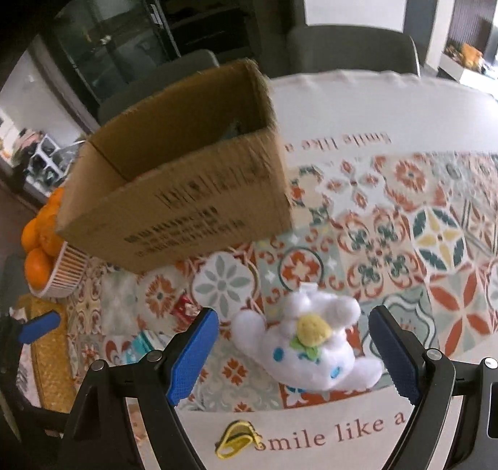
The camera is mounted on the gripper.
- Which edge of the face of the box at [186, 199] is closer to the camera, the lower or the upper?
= The upper edge.
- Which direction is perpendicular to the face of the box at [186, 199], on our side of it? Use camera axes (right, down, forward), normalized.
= (0.16, 0.89, -0.42)
